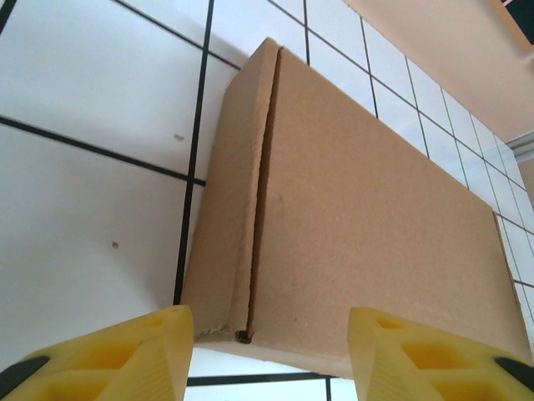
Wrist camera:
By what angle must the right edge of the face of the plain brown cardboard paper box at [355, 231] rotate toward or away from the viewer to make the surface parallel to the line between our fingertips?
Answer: Turn it toward the viewer by 38 degrees.
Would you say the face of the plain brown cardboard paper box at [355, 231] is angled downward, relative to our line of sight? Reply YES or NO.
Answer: NO
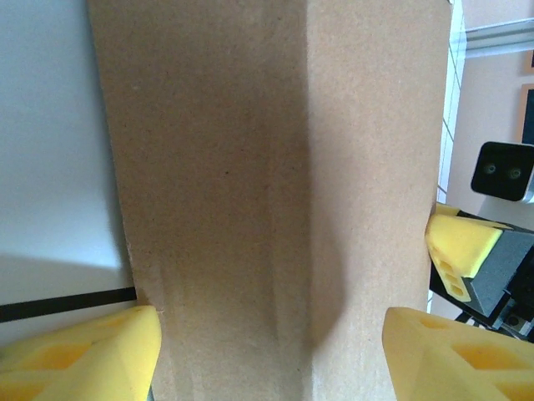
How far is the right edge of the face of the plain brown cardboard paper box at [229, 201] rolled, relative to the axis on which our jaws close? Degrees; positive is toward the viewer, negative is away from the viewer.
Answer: 5
